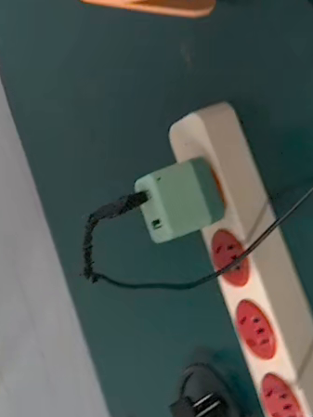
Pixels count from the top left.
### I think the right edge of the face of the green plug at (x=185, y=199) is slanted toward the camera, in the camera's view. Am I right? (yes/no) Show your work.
Normal (right, down, forward): x=0.38, y=-0.14, z=-0.92
Result: no

